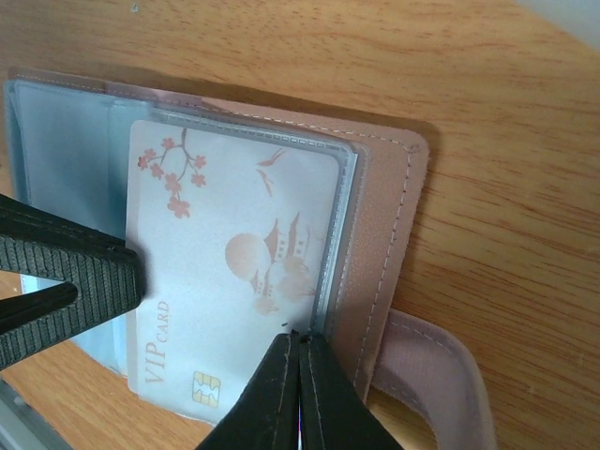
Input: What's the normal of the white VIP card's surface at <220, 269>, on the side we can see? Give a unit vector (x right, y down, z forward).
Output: x=-0.30, y=0.22, z=-0.93
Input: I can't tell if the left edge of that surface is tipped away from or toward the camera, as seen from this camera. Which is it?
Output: away from the camera
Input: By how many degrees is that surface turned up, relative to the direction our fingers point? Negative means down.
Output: 13
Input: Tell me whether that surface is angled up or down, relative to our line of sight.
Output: down
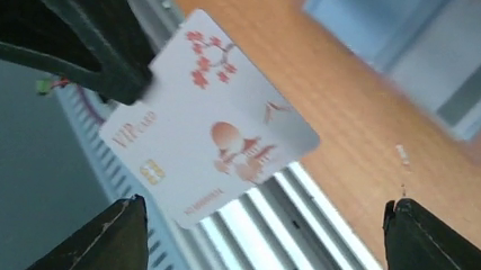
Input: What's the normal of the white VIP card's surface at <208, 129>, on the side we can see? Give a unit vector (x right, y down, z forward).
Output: x=-0.49, y=0.49, z=-0.72
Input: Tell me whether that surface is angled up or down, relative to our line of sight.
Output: down
